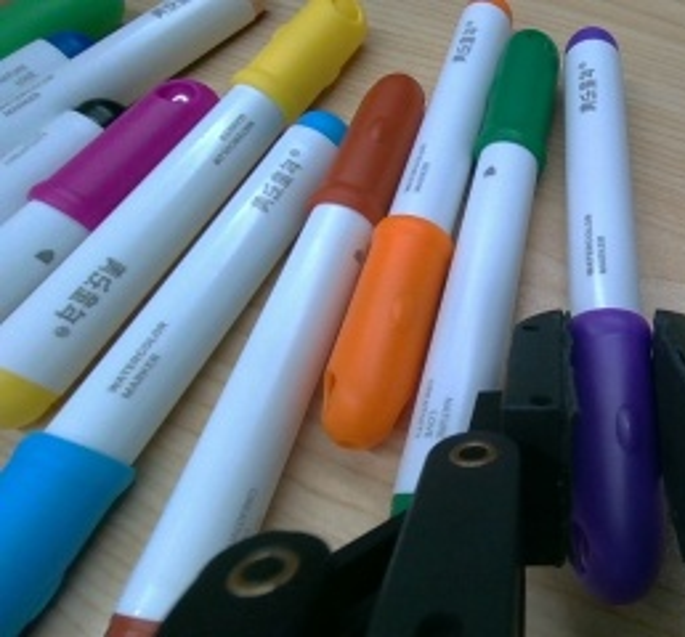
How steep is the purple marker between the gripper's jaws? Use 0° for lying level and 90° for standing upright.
0°

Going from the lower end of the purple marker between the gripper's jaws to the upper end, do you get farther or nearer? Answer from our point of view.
farther

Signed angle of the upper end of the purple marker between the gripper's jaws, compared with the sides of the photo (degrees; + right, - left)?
-4

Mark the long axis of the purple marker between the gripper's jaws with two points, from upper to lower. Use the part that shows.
column 588, row 27 and column 628, row 601

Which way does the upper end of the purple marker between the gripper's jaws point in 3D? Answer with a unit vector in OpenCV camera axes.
x=0.15, y=-0.87, z=0.46

